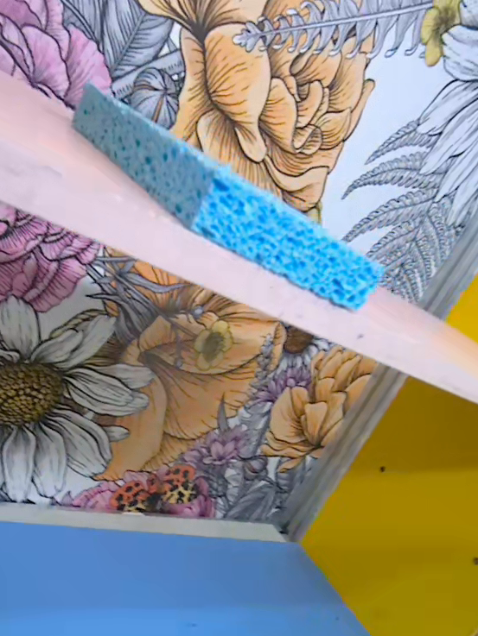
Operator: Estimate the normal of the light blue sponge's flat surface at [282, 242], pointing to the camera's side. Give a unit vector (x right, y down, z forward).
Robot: (0.48, 0.45, -0.75)
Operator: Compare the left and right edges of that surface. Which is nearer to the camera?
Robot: Left.
